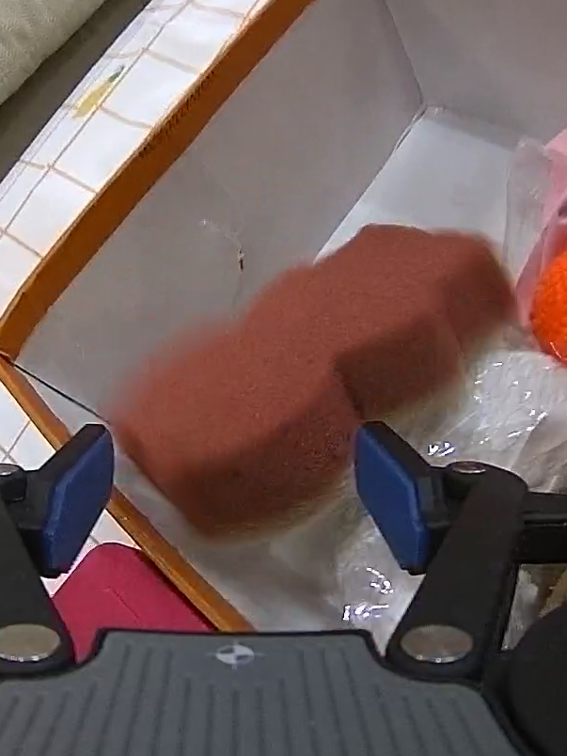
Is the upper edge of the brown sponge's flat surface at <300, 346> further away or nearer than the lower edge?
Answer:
Further away.
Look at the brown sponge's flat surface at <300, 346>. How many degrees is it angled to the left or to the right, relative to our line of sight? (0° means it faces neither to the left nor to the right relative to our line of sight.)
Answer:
To the left by 5 degrees.
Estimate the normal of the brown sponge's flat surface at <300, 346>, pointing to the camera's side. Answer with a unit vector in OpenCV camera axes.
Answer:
(-0.09, -0.59, -0.80)
